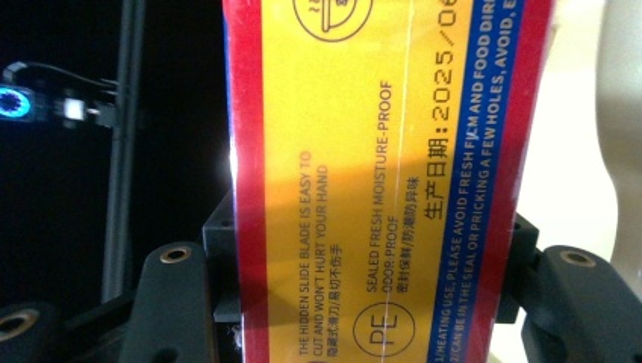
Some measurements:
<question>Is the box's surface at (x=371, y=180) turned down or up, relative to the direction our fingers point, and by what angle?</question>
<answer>0°</answer>
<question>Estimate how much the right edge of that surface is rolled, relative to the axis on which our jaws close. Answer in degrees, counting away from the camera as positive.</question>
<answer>-1</answer>
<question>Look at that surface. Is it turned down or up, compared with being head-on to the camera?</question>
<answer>Down</answer>
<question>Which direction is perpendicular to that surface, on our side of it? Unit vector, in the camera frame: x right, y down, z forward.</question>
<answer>[-0.01, 0.31, -0.95]</answer>
